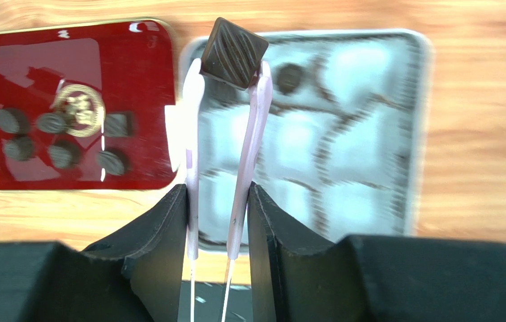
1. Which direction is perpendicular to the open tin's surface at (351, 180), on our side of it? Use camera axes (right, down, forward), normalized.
[-0.10, 0.08, -0.99]
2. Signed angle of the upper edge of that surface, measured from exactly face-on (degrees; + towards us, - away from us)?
9
